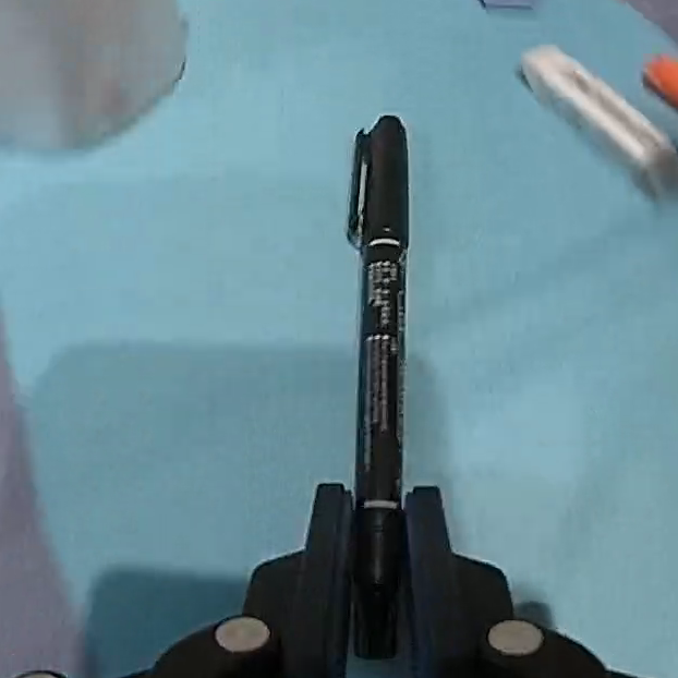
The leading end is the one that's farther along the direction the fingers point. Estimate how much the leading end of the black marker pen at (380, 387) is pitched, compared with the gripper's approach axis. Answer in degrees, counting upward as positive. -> 45
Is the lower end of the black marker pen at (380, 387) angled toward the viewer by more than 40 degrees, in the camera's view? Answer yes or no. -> no
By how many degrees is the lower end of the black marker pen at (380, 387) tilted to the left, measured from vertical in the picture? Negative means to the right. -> 0
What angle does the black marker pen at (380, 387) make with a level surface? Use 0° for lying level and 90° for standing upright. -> 1 degree
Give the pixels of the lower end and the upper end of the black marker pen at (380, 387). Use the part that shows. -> (378, 659) and (382, 114)
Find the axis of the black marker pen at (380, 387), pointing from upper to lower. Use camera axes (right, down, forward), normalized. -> x=-0.04, y=0.87, z=-0.50
